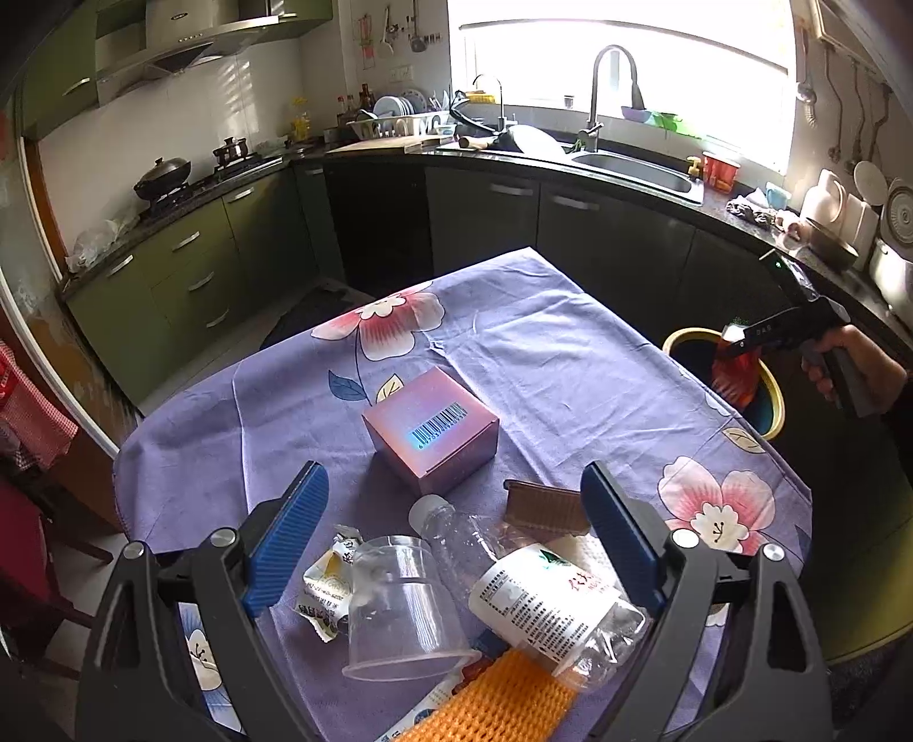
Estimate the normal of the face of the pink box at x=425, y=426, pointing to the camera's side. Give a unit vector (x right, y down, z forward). x=-0.04, y=-0.69, z=-0.72
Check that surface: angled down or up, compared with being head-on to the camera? Up.
